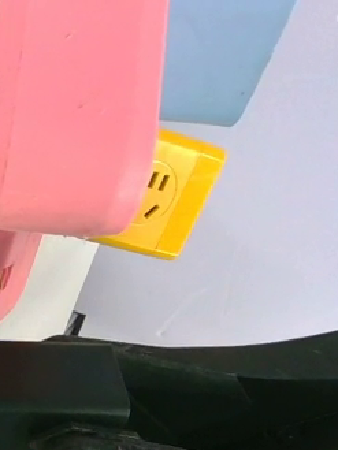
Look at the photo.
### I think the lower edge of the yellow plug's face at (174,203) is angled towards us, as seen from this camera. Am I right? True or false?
false

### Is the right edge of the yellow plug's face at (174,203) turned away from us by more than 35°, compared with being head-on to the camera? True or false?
false

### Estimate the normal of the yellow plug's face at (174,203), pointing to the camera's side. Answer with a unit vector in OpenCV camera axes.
[0.24, 0.28, -0.93]

